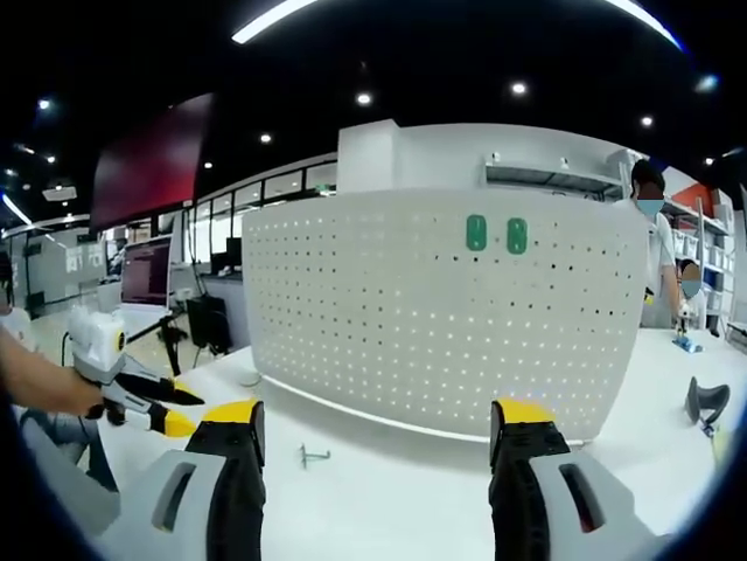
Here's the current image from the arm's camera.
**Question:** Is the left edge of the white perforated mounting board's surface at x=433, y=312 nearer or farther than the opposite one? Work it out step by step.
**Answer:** Normal (right, down, forward): [-0.42, 0.13, -0.90]
Result: farther

